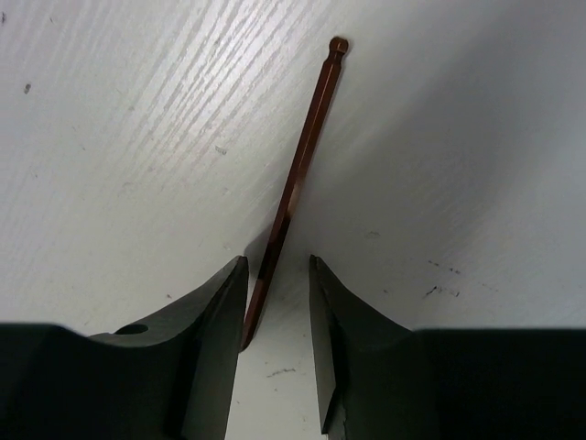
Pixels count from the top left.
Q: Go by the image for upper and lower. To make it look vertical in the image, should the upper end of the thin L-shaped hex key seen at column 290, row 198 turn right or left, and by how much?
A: turn it 18 degrees left
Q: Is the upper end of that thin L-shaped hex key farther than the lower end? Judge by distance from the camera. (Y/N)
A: N
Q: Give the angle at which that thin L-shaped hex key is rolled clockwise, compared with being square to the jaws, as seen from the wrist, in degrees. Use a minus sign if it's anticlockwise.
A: 18
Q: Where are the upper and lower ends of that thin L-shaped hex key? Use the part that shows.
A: column 342, row 38 and column 241, row 349
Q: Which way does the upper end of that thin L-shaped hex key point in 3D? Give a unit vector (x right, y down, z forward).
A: [0.29, -0.85, -0.44]
